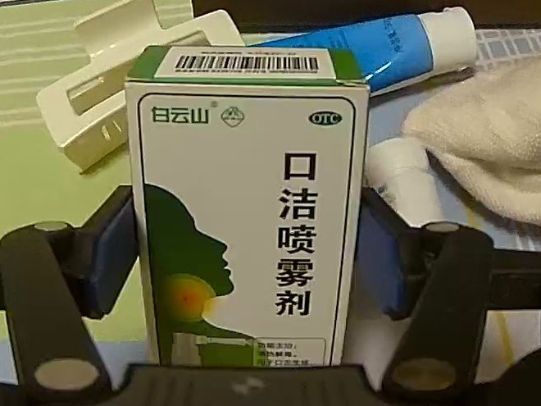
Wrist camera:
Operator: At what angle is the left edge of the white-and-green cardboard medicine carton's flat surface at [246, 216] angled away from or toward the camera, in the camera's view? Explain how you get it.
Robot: Normal (right, down, forward): [-0.02, 0.42, -0.91]
Result: Away from the camera by 4°
